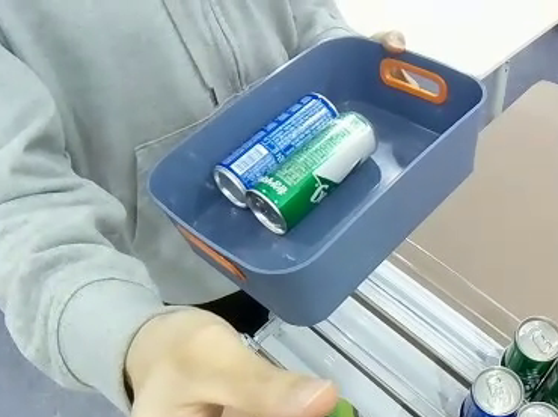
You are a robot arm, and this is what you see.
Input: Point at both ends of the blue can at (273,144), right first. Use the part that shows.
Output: (329,101) and (218,188)
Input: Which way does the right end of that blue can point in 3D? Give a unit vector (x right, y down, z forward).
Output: (0.71, -0.62, 0.35)
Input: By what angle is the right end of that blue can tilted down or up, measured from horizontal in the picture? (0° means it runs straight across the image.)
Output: 38° up
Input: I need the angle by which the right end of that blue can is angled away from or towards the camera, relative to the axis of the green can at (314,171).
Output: 0°
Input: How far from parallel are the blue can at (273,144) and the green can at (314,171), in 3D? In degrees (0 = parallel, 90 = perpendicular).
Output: 3°
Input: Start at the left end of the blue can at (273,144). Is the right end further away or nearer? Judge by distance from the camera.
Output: further away
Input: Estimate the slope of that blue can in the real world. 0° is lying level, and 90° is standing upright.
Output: 0°
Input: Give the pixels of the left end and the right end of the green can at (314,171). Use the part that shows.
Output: (261,222) and (368,122)
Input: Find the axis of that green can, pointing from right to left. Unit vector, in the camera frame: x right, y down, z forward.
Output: (-0.67, 0.66, -0.34)
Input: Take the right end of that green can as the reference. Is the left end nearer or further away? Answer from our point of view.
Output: nearer
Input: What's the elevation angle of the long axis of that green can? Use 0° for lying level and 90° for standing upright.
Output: 2°
